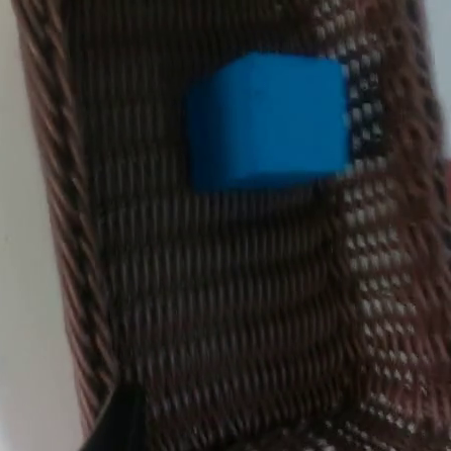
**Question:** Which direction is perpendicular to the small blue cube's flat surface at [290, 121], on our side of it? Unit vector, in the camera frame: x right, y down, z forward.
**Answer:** x=0.51, y=-0.08, z=-0.85

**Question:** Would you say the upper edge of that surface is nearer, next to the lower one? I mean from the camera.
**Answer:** nope

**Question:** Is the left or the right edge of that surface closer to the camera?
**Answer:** left

